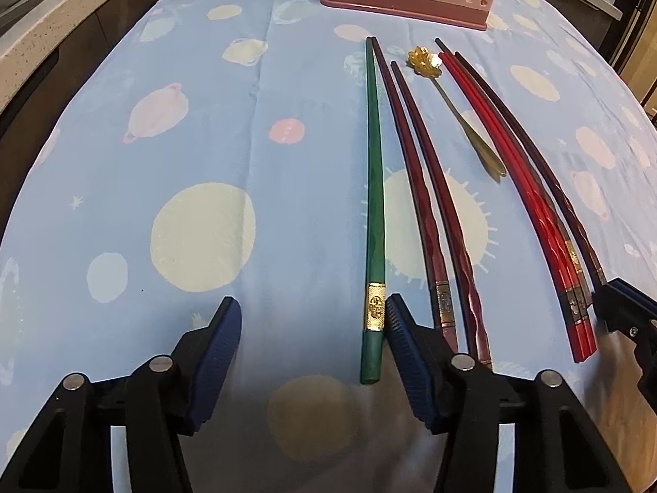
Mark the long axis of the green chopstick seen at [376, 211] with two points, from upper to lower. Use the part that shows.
[367, 38] and [370, 384]
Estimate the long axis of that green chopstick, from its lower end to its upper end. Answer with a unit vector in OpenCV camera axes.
x=0.07, y=-0.90, z=0.42
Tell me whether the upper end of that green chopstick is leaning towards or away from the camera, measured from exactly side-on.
Away.
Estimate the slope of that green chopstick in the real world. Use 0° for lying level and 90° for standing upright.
0°.
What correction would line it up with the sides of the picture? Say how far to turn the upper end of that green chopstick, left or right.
0°.
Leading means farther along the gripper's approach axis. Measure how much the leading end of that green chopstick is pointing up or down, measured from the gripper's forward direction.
Up by 45°.
